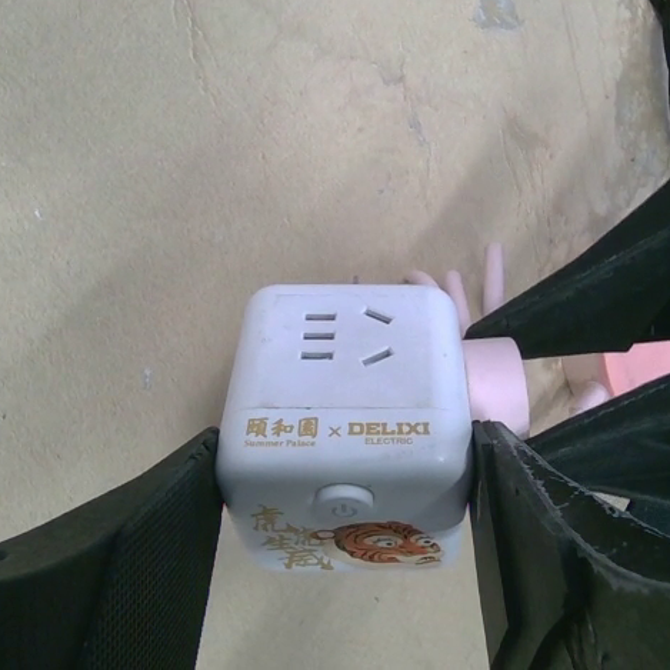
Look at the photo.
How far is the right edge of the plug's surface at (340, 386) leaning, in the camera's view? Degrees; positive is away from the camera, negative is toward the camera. -4
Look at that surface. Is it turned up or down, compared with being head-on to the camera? up
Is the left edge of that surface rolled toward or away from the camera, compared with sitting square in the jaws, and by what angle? 0°
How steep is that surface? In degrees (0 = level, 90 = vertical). 49°
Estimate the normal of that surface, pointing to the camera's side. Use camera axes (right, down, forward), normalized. (-0.06, -0.64, -0.77)
